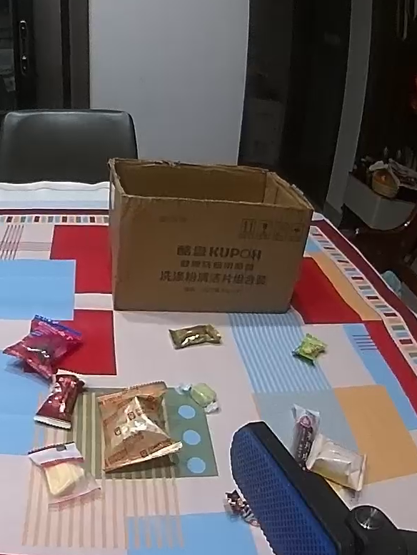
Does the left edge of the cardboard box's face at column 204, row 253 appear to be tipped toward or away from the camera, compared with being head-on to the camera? Toward the camera.
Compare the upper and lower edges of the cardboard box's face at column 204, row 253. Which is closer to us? The upper edge.
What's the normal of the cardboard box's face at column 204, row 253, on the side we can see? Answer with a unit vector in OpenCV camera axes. x=0.22, y=0.53, z=-0.82
